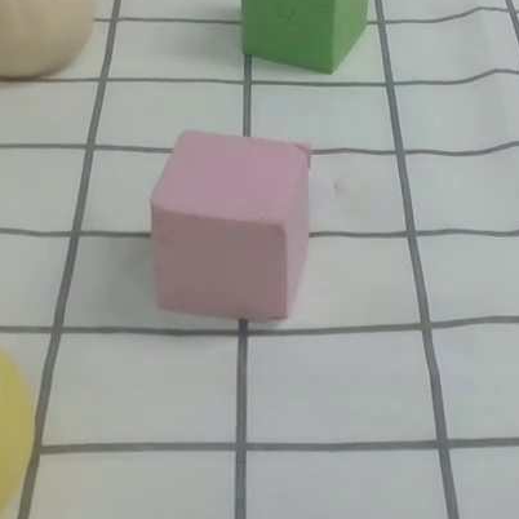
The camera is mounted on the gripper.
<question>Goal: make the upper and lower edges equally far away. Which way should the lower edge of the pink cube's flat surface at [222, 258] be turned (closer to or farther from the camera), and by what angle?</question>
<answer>Turn it closer to the camera by 39°.</answer>
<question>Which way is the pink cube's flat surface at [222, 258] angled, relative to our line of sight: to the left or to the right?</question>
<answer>Left.</answer>
